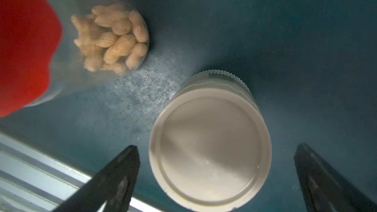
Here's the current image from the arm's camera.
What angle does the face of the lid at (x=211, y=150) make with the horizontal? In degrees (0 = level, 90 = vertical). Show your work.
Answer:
Normal (right, down, forward): (-0.18, 0.29, -0.94)
Up: (-0.18, 0.32, -0.93)
Result: 2°.
